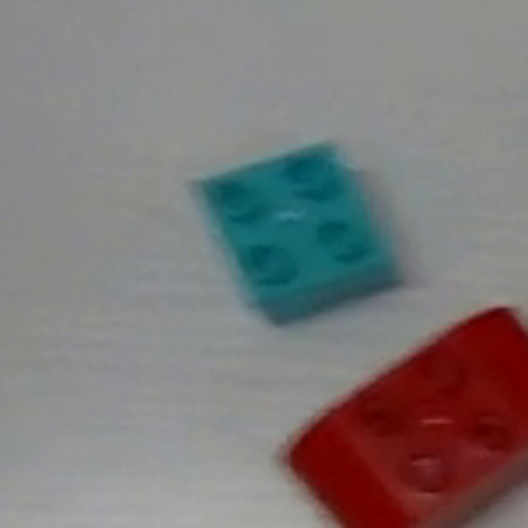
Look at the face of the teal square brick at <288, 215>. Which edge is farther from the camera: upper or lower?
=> upper
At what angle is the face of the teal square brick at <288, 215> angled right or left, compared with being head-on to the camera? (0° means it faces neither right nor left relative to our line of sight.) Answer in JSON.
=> {"direction": "left", "degrees": 10}
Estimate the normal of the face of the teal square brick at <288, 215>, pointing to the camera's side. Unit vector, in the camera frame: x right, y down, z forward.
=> [-0.19, -0.27, -0.95]
